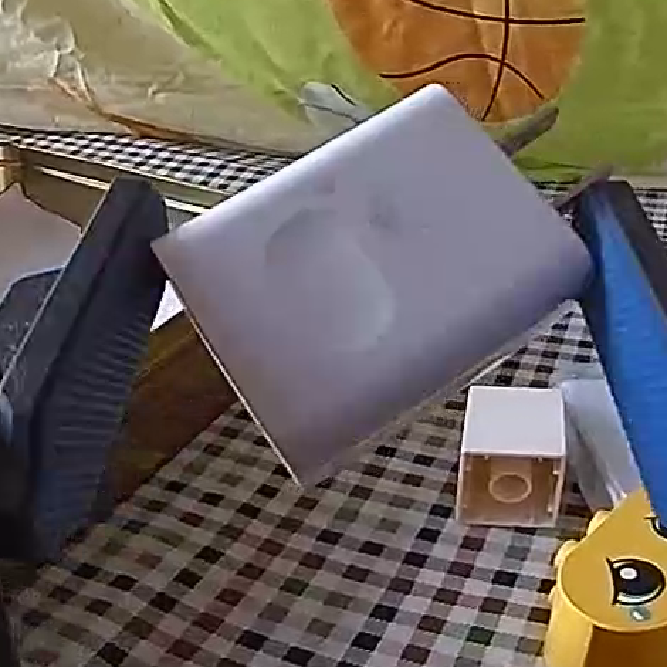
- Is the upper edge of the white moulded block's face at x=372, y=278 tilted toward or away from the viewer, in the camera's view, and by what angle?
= away by 20°
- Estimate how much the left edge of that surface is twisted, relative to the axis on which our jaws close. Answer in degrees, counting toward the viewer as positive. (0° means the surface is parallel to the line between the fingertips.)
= 1
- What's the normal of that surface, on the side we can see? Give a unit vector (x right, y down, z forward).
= x=-0.02, y=-0.28, z=-0.96
